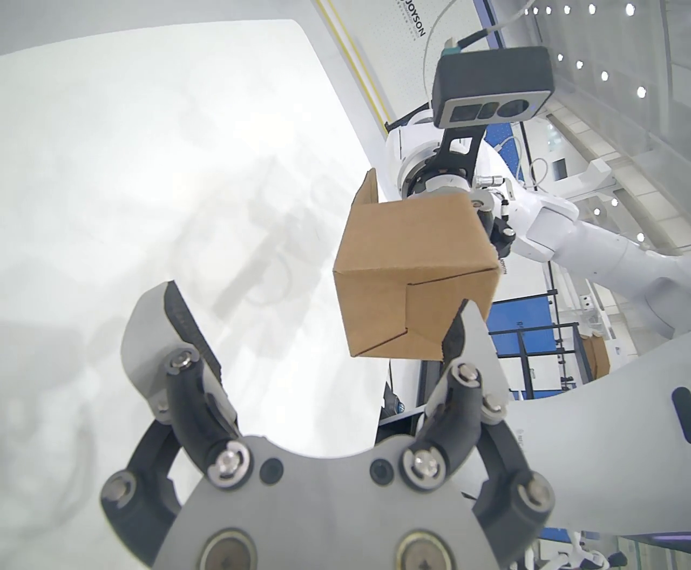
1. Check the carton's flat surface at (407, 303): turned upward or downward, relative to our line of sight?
downward
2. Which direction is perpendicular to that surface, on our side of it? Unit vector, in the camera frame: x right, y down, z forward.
x=-0.19, y=0.65, z=-0.74
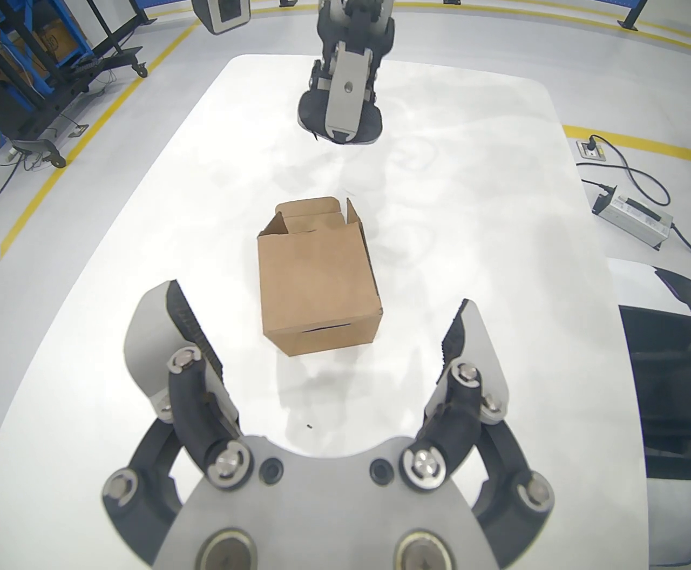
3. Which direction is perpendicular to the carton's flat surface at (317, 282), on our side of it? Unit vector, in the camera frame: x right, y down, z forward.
x=0.00, y=-0.43, z=-0.90
